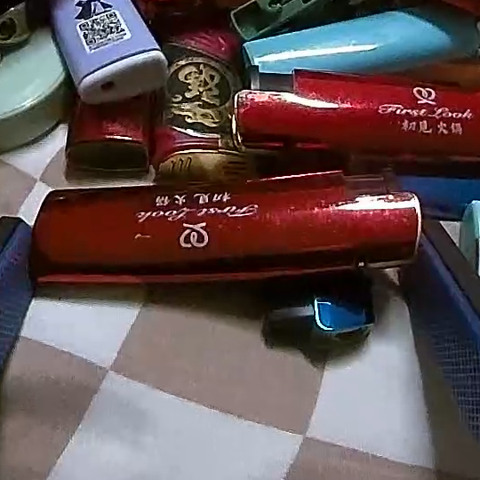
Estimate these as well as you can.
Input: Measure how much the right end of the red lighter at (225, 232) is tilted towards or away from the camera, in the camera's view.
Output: 6 degrees towards the camera
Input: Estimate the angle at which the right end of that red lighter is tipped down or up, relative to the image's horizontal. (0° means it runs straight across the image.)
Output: 4 degrees up
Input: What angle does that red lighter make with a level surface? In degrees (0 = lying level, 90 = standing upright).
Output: 8 degrees
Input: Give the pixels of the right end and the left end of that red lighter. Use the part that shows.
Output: (420, 211) and (29, 239)
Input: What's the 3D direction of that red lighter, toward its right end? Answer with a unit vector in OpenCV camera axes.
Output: (1.00, -0.07, -0.06)
